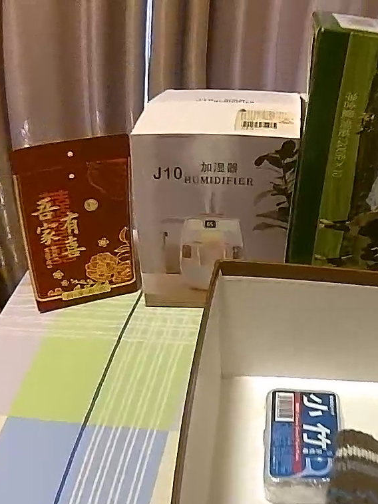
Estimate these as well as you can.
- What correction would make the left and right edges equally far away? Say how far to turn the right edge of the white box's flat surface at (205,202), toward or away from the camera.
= Turn it away from the camera by 8°.
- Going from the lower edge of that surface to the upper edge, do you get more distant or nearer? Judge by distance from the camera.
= Nearer.
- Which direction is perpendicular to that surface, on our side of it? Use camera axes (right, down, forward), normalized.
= [-0.14, 0.55, -0.82]
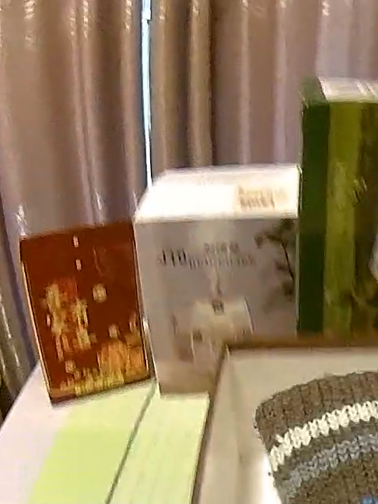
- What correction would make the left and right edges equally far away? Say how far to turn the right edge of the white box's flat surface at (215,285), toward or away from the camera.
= Turn it away from the camera by 7°.
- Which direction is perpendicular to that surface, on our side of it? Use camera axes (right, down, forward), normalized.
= [-0.15, 0.41, -0.90]
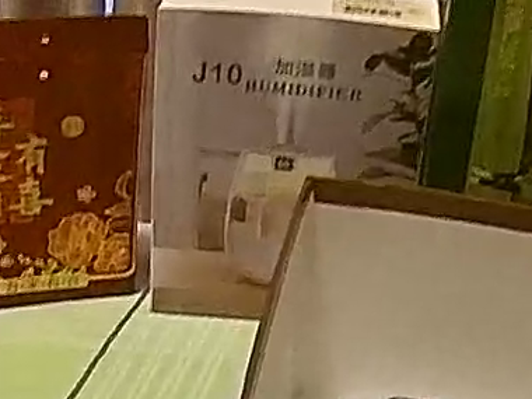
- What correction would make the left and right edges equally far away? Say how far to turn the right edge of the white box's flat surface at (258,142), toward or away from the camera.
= Turn it away from the camera by 5°.
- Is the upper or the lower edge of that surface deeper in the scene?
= Lower.
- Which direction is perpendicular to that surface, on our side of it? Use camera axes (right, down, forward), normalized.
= [-0.08, 0.32, -0.94]
